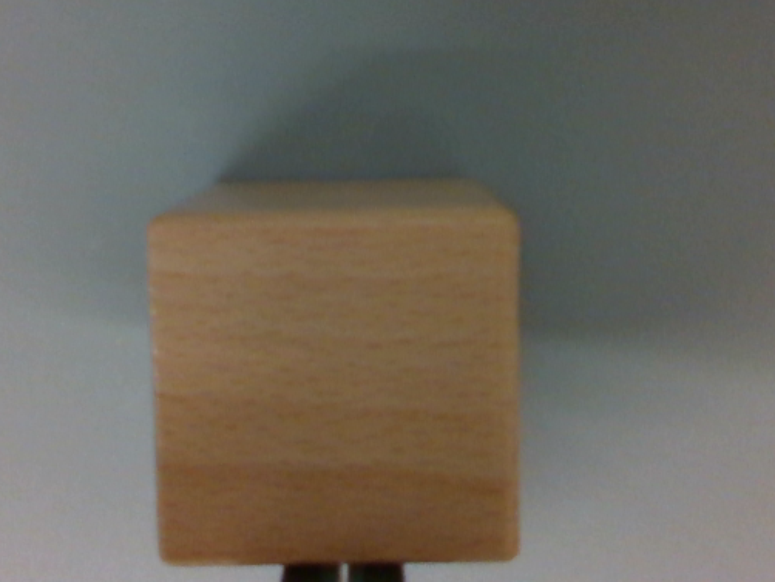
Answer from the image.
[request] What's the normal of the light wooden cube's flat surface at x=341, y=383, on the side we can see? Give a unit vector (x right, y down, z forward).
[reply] (0.00, 0.14, -0.99)
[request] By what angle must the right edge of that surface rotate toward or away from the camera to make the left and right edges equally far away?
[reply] turn it 3 degrees away from the camera
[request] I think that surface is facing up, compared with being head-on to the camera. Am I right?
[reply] nope
